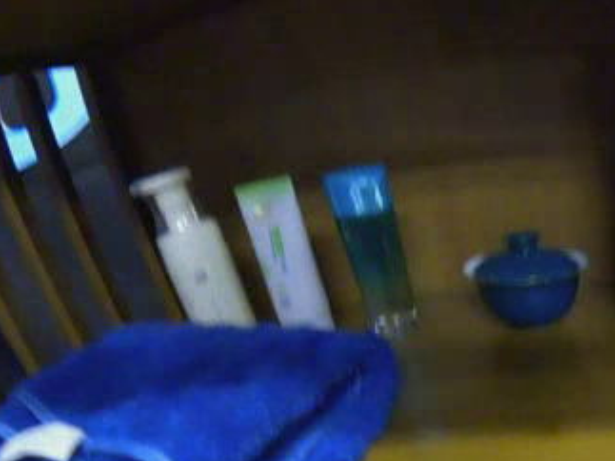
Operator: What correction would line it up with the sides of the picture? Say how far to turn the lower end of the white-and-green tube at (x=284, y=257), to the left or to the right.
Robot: turn it 19 degrees left
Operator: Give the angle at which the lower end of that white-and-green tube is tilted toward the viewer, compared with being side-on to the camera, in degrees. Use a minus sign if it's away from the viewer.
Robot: -4
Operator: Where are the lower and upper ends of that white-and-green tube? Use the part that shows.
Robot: (x=312, y=334) and (x=259, y=181)
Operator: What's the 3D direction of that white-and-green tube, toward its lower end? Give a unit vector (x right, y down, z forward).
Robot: (0.28, 0.96, 0.03)
